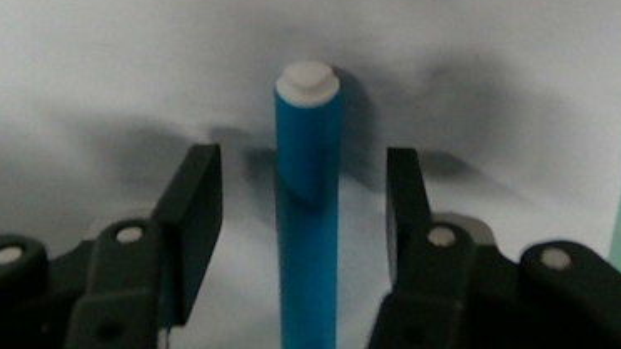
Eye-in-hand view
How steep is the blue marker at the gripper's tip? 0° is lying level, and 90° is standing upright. 0°
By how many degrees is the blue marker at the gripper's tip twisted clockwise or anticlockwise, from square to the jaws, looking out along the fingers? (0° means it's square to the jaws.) Clockwise by 2°
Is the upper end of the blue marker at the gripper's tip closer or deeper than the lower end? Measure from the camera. Closer
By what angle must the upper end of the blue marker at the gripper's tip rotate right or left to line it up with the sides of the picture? 0°
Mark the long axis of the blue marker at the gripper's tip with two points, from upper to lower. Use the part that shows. [308, 62] and [306, 348]
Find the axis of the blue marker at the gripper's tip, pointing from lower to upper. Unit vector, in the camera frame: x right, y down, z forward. (0.00, -0.81, -0.59)
